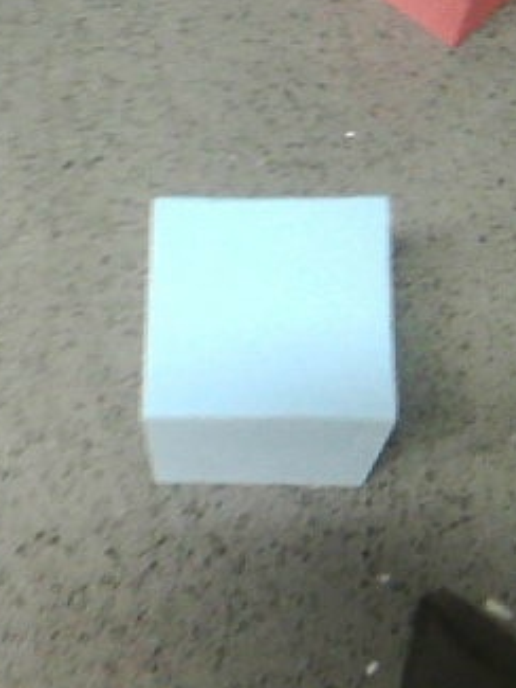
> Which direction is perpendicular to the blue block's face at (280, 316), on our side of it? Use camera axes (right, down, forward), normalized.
[0.04, -0.39, -0.92]
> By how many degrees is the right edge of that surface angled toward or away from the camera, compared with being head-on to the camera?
away from the camera by 4 degrees
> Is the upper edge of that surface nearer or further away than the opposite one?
further away
